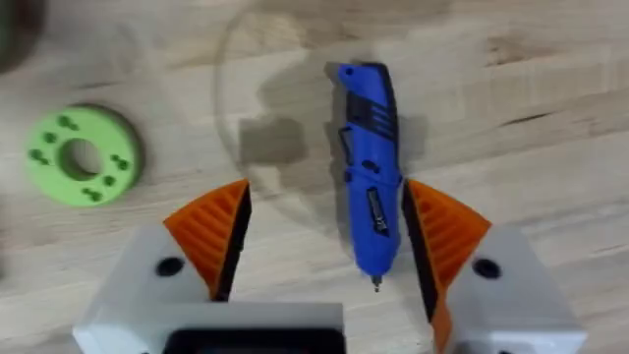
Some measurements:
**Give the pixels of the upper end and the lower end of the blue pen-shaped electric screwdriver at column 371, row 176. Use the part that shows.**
column 369, row 62 and column 374, row 291

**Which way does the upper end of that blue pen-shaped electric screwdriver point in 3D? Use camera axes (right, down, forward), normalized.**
(-0.05, -0.97, -0.22)

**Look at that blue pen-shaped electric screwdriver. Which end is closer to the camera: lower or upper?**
The upper end.

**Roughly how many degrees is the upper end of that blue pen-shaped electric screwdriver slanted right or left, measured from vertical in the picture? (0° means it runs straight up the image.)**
Left by 1 degree.

